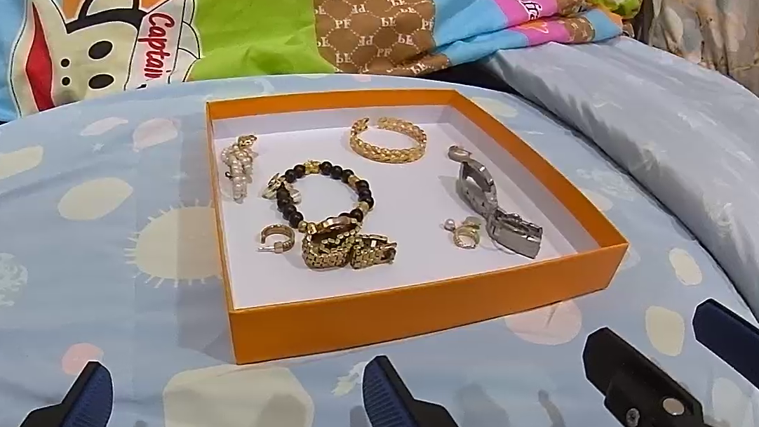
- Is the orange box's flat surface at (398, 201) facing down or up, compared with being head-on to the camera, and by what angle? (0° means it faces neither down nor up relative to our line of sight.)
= 56° up
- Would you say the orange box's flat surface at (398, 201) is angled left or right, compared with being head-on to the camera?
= right
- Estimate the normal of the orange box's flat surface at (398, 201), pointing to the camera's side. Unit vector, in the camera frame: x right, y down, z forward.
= [0.14, -0.80, -0.58]
